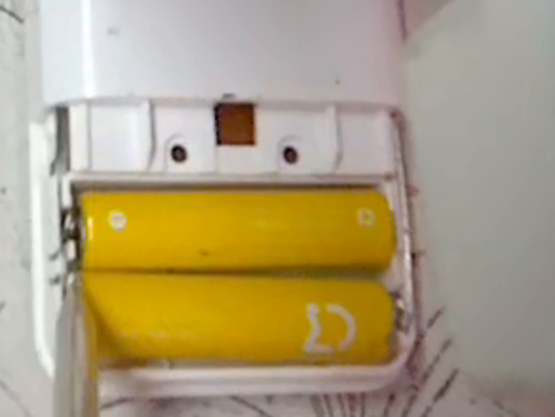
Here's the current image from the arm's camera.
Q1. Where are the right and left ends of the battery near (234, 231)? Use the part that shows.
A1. (395, 231) and (78, 231)

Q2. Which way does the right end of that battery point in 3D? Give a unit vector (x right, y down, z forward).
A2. [0.96, -0.01, 0.28]

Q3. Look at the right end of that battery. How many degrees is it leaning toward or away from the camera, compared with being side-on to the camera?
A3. Away by 15°.

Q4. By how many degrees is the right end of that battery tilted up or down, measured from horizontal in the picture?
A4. 0°.

